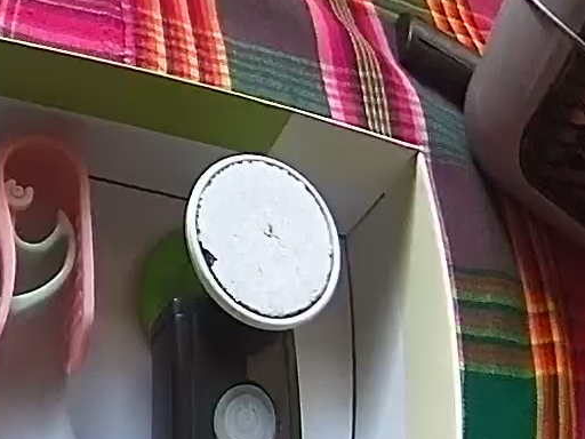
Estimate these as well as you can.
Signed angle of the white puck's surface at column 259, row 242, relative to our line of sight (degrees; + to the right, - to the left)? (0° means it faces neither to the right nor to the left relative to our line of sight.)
30
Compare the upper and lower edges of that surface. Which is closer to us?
Lower.
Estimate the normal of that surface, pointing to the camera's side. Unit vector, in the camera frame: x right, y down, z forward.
x=0.48, y=-0.46, z=-0.74
